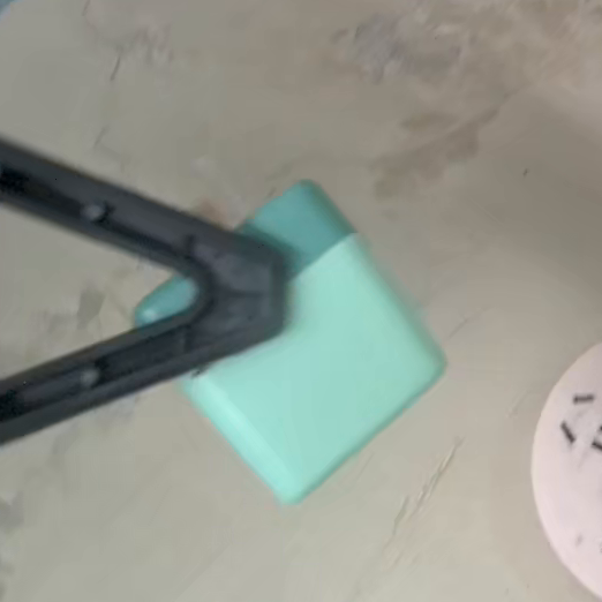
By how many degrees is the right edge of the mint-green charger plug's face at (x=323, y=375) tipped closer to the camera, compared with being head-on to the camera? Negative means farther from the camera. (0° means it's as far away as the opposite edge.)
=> 0
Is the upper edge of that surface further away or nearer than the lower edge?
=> Nearer.
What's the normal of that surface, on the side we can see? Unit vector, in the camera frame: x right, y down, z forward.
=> [-0.03, 0.08, -1.00]
